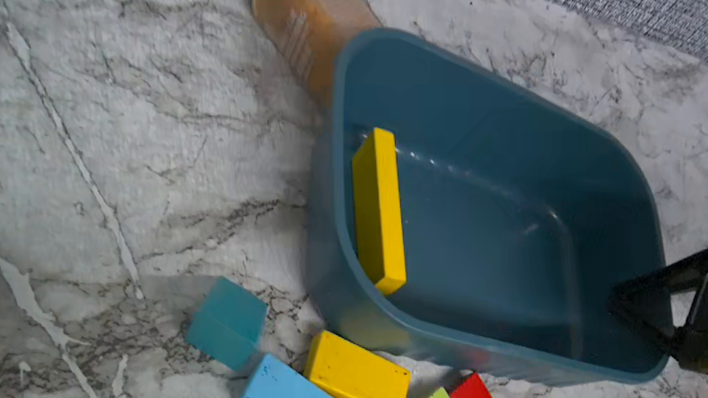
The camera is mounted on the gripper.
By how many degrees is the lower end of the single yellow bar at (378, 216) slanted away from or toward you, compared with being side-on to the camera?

toward by 34 deg

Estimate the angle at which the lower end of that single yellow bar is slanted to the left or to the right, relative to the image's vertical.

right by 5 deg

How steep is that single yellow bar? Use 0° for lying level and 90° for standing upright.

3 deg

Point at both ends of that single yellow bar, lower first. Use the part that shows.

(385, 295) and (370, 130)

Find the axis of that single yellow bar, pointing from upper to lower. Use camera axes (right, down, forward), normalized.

(0.08, 0.81, -0.58)

